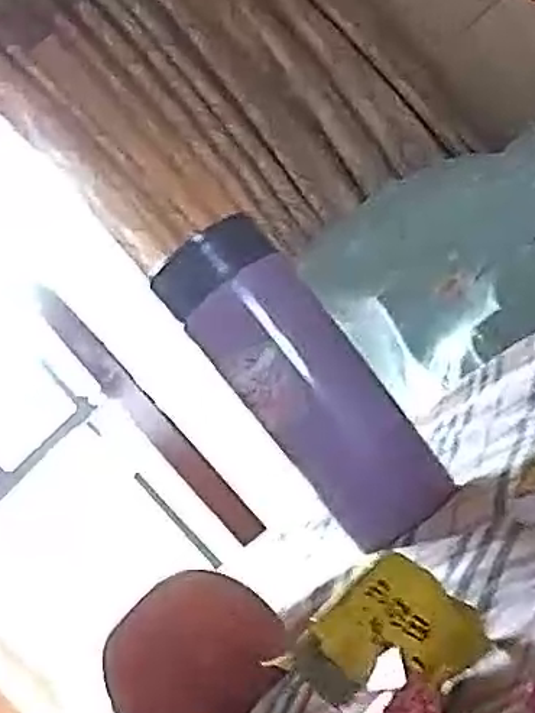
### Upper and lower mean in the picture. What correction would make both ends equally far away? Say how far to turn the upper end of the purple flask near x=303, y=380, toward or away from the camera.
turn it 4 degrees toward the camera

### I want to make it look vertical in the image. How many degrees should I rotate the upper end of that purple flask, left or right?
turn it 37 degrees right

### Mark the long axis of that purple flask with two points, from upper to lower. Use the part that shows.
x=191, y=237 and x=413, y=527

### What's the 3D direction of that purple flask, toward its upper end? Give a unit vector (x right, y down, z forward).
x=-0.60, y=-0.80, z=0.11

